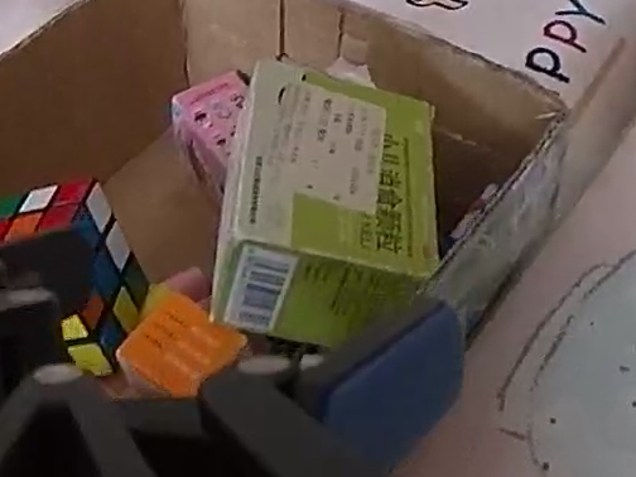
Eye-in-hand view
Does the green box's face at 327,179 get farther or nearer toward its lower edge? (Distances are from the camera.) nearer
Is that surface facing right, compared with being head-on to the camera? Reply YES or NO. YES
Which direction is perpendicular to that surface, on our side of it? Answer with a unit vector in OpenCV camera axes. [0.24, -0.62, -0.75]
